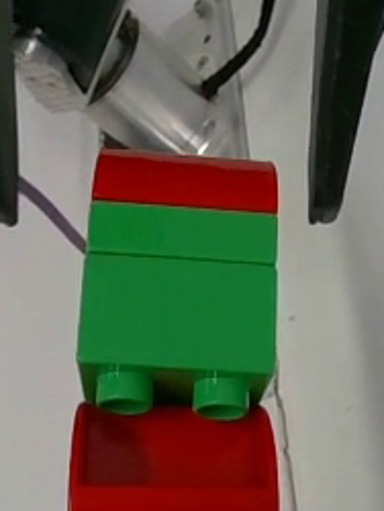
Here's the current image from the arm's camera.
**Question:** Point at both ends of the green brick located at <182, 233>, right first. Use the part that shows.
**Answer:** <276, 238> and <88, 228>

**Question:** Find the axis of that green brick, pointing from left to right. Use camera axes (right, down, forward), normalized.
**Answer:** x=1.00, y=0.05, z=0.05

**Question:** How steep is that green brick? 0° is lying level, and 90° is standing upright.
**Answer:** 44°

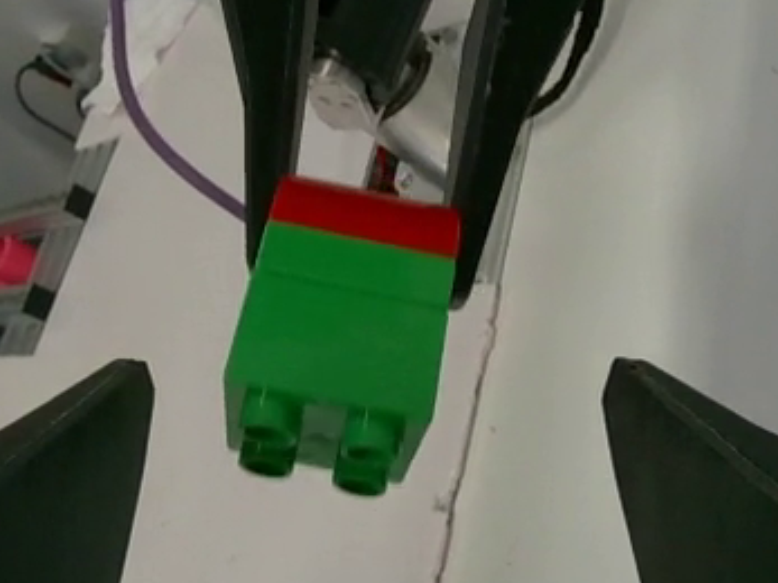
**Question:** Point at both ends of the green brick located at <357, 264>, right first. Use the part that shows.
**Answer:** <453, 284> and <261, 243>

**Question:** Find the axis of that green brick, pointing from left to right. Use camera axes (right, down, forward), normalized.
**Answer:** x=0.98, y=0.21, z=0.03

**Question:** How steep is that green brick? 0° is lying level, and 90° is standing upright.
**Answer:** 45°

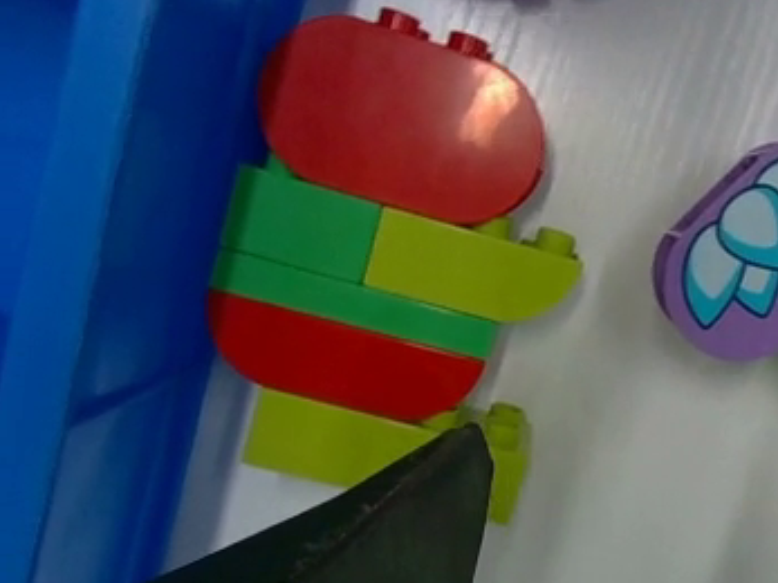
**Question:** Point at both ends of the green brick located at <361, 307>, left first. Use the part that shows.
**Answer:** <216, 267> and <493, 344>

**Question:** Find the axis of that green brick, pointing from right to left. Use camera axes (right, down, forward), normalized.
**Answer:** x=-0.95, y=-0.27, z=0.14

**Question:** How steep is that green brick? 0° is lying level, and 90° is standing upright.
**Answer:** 2°

